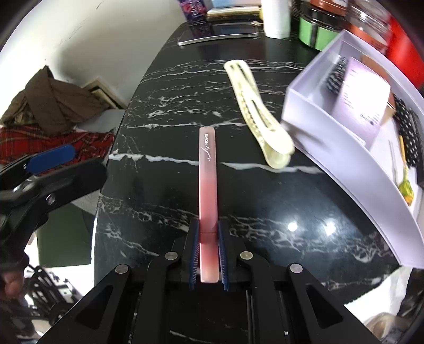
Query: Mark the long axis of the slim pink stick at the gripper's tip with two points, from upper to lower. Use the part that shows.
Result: (x=207, y=127) and (x=209, y=282)
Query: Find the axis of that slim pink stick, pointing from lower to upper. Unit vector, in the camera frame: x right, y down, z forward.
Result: x=-0.02, y=-0.96, z=0.29
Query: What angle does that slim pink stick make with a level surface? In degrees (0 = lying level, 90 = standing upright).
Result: 1°
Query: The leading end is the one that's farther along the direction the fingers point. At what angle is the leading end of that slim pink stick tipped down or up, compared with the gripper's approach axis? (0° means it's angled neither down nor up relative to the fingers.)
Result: 61° up
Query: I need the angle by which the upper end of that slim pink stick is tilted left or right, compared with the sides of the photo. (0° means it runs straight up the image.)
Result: 1° left
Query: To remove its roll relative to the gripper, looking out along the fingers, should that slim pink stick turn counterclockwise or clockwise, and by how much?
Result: turn it 1° clockwise
